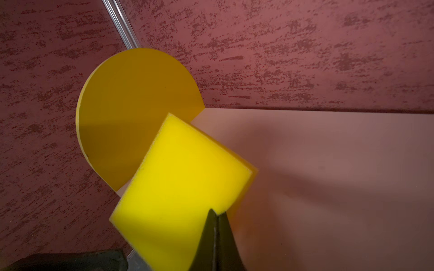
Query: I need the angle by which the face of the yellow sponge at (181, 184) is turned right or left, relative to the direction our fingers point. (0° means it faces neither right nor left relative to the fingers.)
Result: 27° left
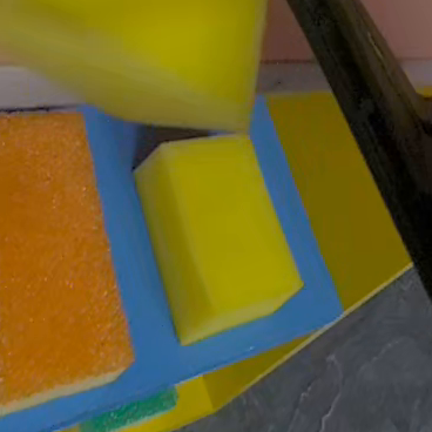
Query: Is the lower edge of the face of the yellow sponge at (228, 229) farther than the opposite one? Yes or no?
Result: no
